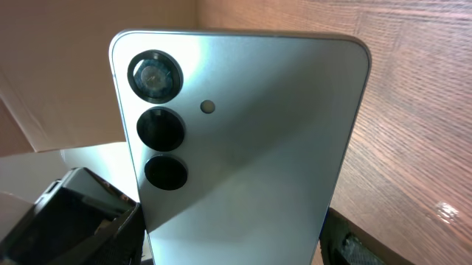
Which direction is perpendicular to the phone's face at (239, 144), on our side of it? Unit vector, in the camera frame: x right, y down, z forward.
(-0.06, 0.44, -0.90)
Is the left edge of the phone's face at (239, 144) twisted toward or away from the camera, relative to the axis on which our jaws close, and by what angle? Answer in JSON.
{"direction": "away", "degrees": 3}
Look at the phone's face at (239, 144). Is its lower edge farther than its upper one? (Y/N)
Y
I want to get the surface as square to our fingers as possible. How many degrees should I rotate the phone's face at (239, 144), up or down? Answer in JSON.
{"turn": "up", "degrees": 2}
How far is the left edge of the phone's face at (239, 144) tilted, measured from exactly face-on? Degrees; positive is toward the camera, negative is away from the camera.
-3
